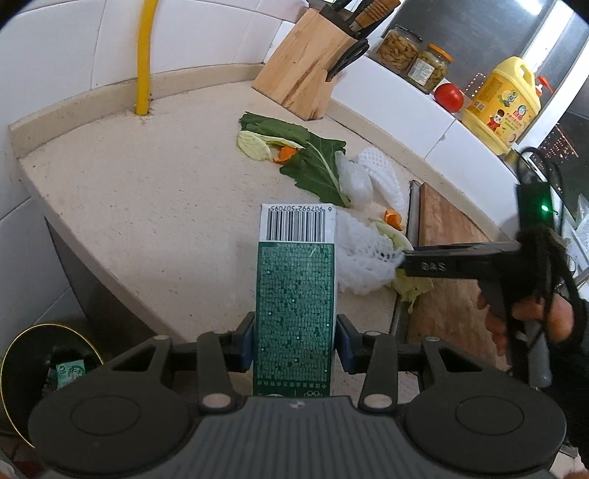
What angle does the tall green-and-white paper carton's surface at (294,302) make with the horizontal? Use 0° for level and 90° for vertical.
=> 42 degrees
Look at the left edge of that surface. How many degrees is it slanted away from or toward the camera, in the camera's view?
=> 3 degrees away from the camera
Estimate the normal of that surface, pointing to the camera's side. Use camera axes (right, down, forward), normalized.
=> x=-0.05, y=-0.17, z=-0.98
